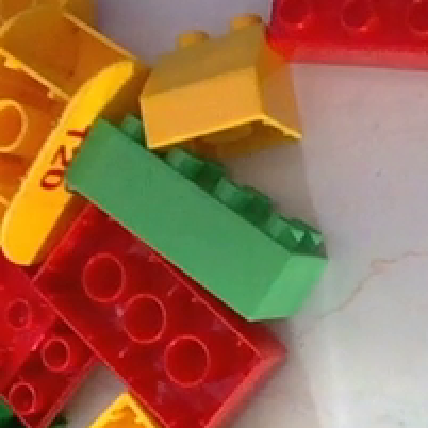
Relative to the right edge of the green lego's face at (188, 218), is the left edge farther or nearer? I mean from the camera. Farther.
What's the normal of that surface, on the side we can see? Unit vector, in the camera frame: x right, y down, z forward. [-0.38, -0.08, -0.92]
